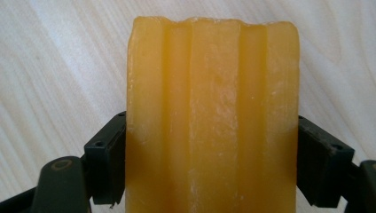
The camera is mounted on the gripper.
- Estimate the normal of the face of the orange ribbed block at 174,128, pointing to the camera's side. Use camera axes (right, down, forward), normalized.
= [0.01, 0.00, -1.00]
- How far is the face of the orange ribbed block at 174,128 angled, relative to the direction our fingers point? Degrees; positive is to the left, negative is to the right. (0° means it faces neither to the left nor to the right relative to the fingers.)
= 0
